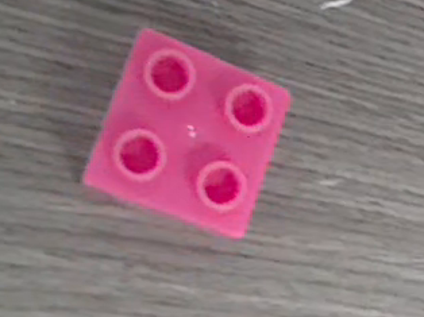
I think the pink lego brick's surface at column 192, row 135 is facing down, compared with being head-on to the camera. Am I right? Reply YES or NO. NO
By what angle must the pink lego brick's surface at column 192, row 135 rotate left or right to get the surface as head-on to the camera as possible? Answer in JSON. {"turn": "left", "degrees": 11}
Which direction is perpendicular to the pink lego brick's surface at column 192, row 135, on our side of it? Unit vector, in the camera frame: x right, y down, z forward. (0.20, -0.12, -0.97)
